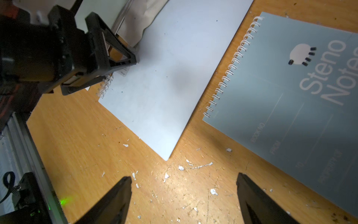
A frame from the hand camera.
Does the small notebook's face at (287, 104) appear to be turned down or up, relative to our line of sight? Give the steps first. Normal (right, down, forward): [-0.36, -0.16, -0.92]
Result: up
